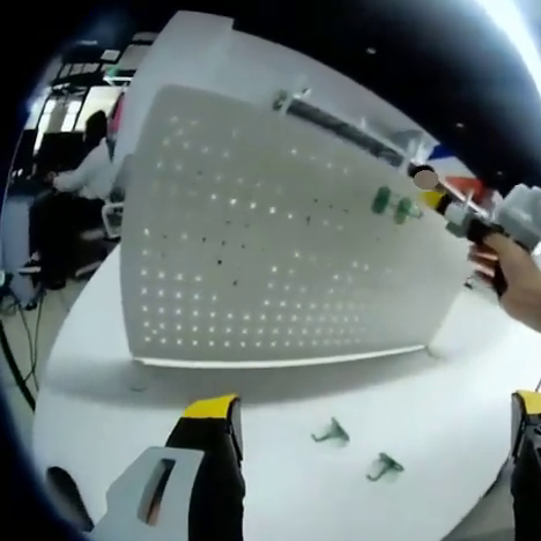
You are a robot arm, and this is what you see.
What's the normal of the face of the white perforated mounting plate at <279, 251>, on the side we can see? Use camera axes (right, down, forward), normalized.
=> x=0.24, y=0.41, z=-0.88
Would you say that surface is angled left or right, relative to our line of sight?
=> Right.
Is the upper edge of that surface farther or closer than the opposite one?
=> Closer.
